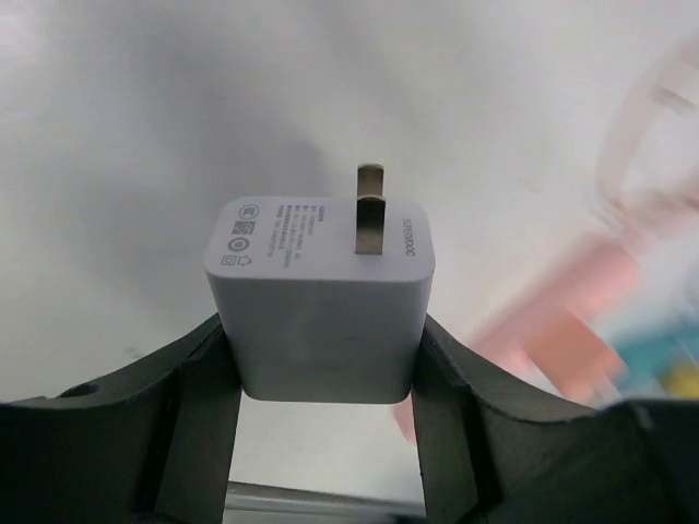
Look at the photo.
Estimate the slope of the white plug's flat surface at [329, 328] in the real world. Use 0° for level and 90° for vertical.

22°

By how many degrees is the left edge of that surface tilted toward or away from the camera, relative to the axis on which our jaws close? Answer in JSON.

{"direction": "away", "degrees": 1}

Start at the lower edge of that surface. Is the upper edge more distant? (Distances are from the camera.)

Nope

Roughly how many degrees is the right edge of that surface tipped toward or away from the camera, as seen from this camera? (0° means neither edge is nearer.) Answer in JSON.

{"direction": "toward", "degrees": 5}

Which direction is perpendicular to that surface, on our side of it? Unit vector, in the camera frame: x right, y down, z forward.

x=-0.02, y=0.69, z=-0.73

